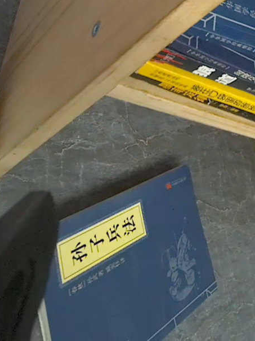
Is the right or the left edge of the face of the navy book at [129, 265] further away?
right
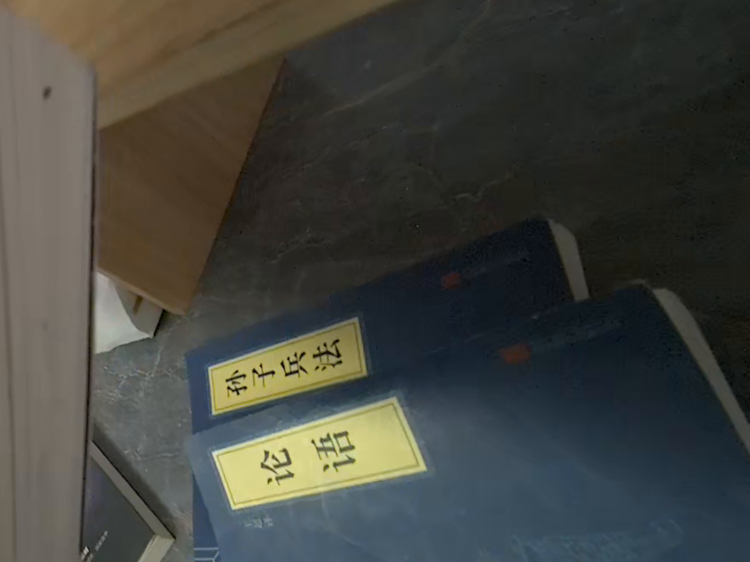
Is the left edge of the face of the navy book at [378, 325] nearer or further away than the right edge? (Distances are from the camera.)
further away
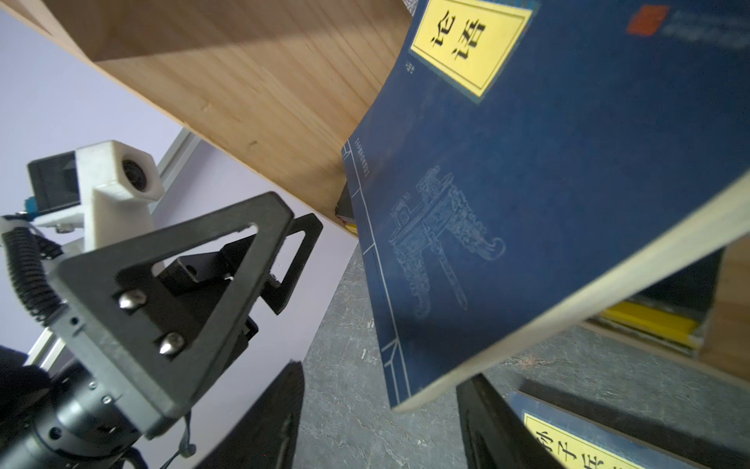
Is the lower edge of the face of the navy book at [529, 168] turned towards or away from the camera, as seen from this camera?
towards
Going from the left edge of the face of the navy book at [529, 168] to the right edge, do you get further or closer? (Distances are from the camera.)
closer
